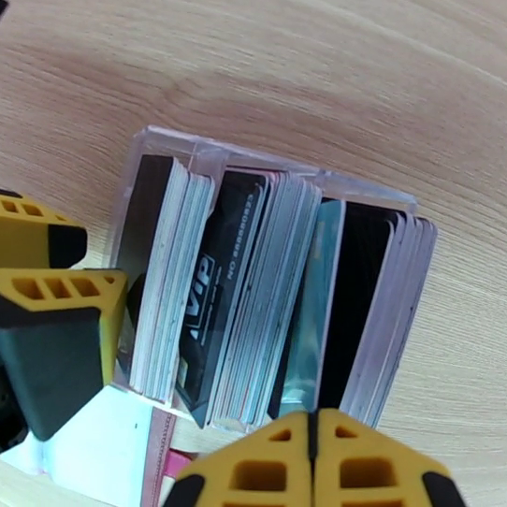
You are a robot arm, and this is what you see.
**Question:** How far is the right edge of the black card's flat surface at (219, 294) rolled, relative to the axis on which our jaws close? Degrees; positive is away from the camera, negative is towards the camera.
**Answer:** -42

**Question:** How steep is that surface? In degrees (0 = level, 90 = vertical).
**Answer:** 54°

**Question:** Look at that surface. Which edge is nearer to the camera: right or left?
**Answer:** right

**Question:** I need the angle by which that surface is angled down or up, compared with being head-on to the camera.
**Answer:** 7° up

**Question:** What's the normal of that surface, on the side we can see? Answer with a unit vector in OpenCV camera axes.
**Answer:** [-0.77, -0.14, -0.62]

